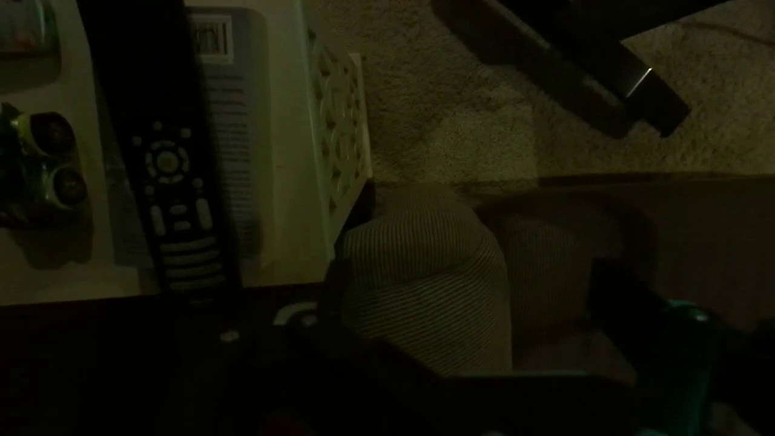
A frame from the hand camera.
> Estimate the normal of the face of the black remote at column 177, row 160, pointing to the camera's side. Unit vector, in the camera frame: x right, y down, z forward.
[0.01, 0.19, -0.98]
